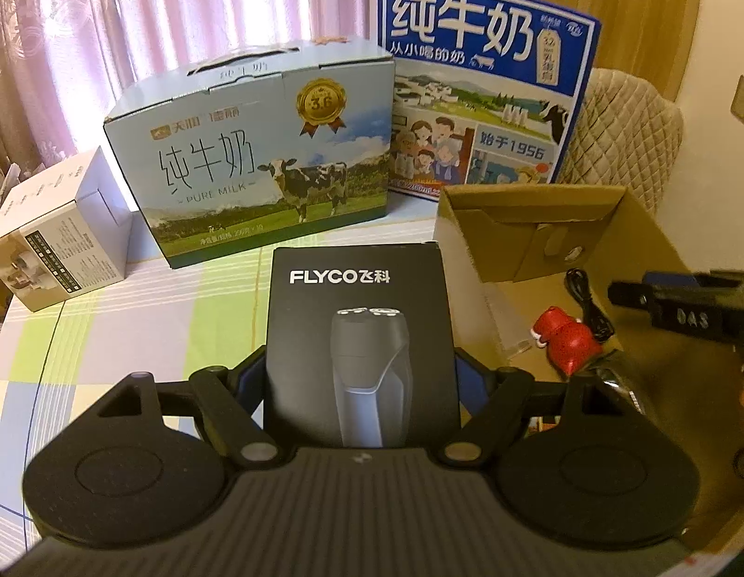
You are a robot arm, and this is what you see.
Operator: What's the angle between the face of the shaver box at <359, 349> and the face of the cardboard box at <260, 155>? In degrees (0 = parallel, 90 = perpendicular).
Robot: 78°.
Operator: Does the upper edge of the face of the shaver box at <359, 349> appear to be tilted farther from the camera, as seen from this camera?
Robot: Yes.
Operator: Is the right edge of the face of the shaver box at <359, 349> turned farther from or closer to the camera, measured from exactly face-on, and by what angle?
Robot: 1° farther.
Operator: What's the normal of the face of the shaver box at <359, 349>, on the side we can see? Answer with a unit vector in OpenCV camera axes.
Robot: (0.05, -0.41, -0.91)
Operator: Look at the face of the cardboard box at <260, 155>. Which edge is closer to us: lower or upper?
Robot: Upper.
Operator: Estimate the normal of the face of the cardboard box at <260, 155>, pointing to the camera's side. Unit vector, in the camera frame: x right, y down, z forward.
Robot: (0.33, 0.76, -0.56)
